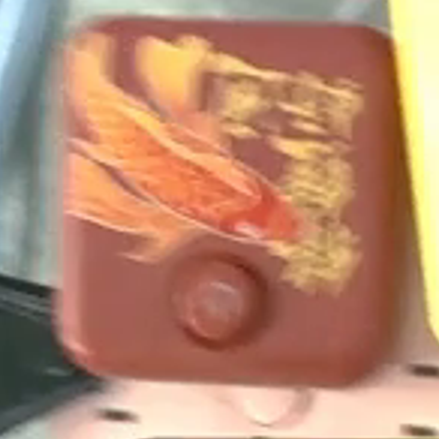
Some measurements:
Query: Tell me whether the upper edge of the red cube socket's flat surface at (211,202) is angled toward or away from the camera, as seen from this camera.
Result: Away from the camera
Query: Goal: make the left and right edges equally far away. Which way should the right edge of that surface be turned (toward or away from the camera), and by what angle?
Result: Turn it away from the camera by 8°
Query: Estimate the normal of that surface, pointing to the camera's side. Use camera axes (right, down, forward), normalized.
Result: x=-0.13, y=-0.17, z=-0.98
